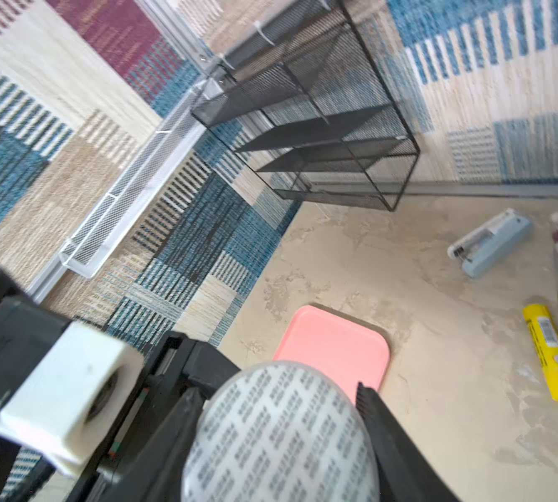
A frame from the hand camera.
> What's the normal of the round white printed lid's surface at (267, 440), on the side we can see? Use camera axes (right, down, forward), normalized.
(-0.03, -0.61, -0.79)
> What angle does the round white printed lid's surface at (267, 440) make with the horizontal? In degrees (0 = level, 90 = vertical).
37°.
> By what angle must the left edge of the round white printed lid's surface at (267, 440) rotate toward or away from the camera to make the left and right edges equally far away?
Turn it toward the camera by 3°.
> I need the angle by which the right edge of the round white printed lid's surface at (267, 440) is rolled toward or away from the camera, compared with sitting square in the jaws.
Toward by 1°.
